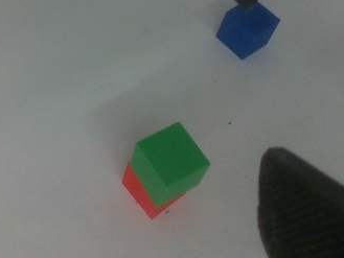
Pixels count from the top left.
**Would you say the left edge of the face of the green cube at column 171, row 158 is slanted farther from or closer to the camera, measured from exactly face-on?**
closer

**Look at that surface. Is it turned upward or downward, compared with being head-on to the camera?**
up

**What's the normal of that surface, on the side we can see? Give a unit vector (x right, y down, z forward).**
x=0.15, y=-0.42, z=-0.90

